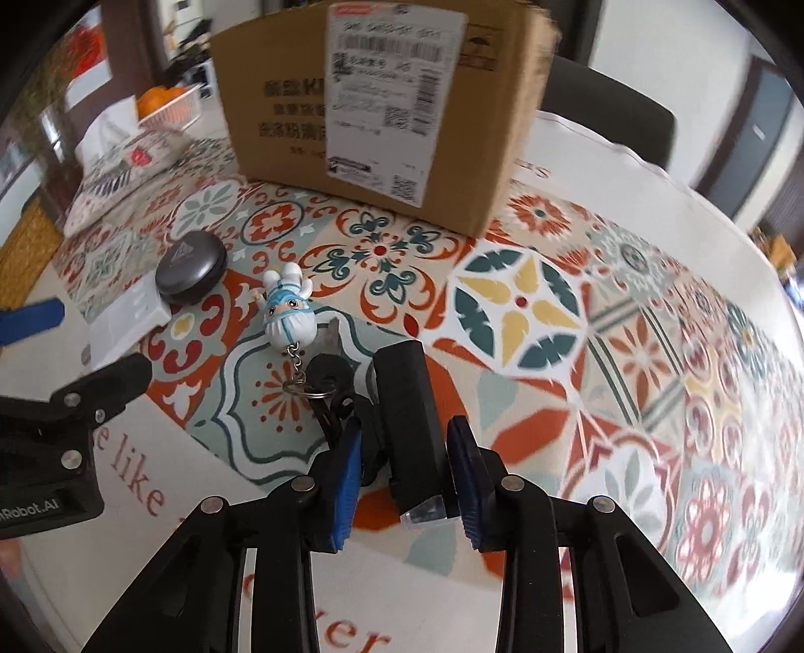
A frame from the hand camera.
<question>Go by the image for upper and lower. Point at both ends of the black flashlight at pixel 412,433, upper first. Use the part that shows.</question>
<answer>395,342 and 430,523</answer>
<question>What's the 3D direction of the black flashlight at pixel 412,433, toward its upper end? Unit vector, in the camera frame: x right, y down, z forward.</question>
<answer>x=-0.17, y=-0.82, z=0.55</answer>
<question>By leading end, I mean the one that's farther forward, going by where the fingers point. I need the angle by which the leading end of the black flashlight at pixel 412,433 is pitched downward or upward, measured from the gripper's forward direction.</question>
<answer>Upward by 45°</answer>
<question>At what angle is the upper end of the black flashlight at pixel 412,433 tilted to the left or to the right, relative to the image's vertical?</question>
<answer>To the left by 11°</answer>
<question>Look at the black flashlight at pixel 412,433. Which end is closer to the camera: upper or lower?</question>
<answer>The lower end</answer>
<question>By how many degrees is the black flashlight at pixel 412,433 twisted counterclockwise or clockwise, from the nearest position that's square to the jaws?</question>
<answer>Counterclockwise by 14°</answer>
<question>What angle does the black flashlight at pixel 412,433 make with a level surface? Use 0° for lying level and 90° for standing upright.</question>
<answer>2°</answer>
